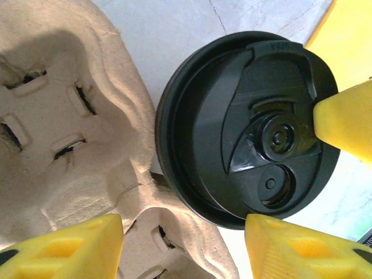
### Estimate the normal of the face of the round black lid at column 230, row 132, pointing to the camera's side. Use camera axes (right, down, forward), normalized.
x=0.31, y=0.15, z=-0.94

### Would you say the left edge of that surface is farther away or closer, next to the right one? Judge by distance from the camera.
closer

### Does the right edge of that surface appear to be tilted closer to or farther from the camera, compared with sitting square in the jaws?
farther

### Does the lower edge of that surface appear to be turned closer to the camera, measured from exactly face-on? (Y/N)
N

